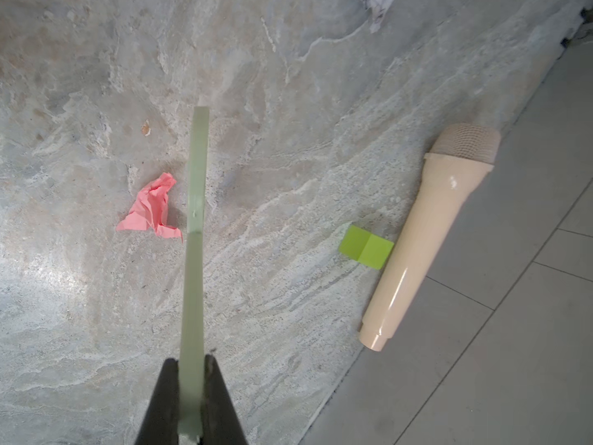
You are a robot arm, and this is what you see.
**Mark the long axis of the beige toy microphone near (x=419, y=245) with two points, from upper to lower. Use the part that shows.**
(x=478, y=125) and (x=369, y=348)

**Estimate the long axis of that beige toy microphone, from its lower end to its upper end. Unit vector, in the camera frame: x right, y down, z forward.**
x=0.30, y=-0.92, z=-0.24

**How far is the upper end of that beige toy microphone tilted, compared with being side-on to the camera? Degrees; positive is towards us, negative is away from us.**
11

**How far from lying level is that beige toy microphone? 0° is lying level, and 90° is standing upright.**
4°

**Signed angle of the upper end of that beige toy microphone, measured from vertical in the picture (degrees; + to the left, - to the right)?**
-26

